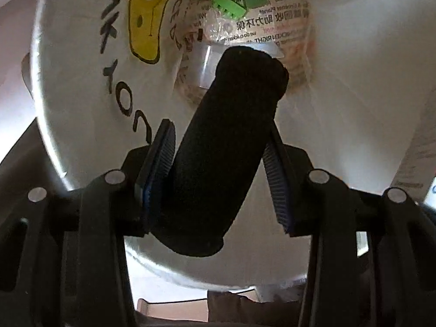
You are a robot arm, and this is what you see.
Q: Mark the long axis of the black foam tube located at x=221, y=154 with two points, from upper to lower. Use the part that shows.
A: x=259, y=51 and x=180, y=254
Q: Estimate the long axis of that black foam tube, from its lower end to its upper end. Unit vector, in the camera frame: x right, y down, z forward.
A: [0.35, -0.93, 0.11]
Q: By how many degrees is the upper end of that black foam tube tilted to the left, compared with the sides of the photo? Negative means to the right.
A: -21
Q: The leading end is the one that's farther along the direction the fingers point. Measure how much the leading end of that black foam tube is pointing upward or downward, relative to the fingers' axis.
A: 46 deg up
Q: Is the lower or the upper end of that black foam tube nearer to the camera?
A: lower
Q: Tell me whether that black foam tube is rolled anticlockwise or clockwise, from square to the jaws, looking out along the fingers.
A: clockwise
